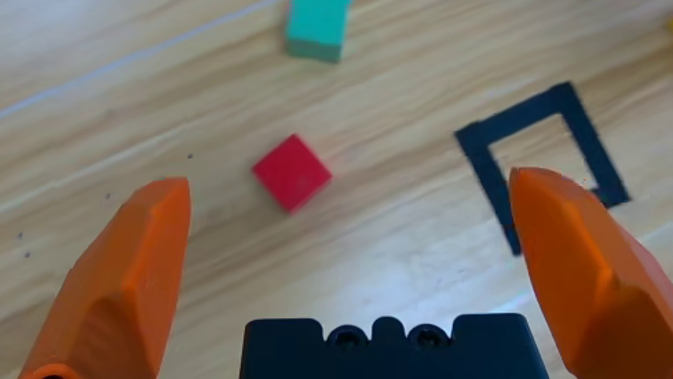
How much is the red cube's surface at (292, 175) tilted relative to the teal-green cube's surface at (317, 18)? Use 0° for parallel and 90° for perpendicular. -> 3°
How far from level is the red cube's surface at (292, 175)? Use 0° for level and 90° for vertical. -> 3°
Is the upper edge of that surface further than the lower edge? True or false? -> True
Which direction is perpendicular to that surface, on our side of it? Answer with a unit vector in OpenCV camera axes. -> [0.04, -0.15, -0.99]
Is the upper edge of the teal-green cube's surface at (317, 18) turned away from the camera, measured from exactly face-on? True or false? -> True
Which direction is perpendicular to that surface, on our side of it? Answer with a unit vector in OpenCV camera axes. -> [0.03, -0.10, -0.99]
